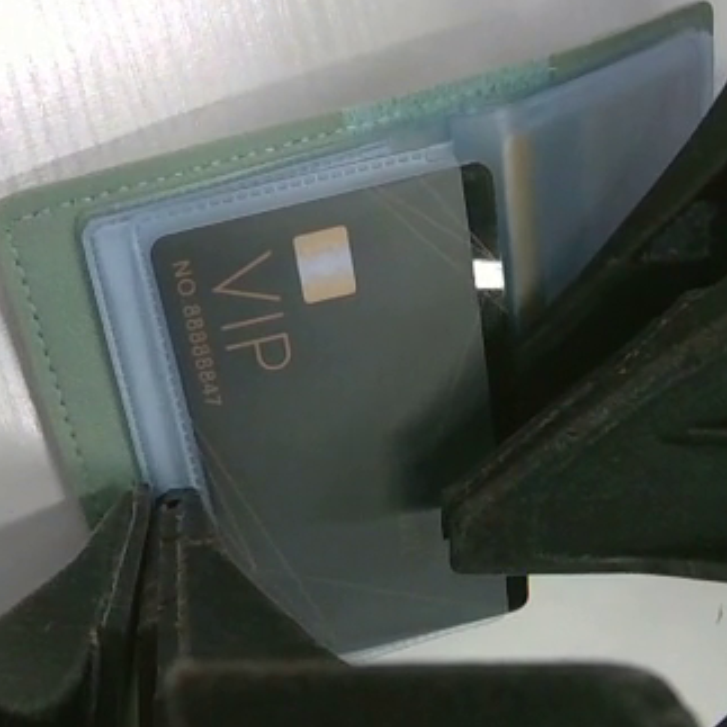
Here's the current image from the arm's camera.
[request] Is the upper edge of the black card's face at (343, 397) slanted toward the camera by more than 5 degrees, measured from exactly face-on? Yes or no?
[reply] yes
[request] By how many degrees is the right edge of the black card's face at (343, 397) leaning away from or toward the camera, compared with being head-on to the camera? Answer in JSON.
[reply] {"direction": "away", "degrees": 20}
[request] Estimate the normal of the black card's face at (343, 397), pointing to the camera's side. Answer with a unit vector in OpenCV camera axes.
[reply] (0.34, 0.25, -0.91)
